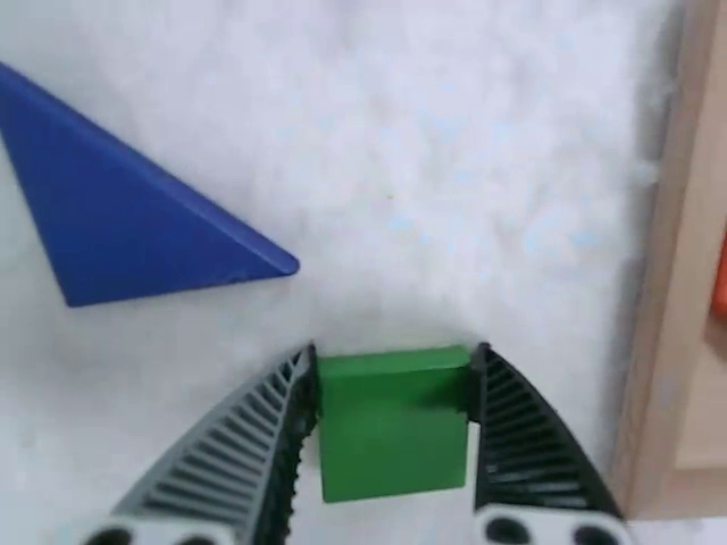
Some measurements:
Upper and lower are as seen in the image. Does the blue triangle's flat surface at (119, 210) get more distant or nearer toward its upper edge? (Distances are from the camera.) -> Nearer.
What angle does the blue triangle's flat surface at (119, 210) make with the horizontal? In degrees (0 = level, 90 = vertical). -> 1 deg.
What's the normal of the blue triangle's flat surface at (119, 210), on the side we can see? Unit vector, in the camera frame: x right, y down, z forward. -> x=0.02, y=0.36, z=-0.93
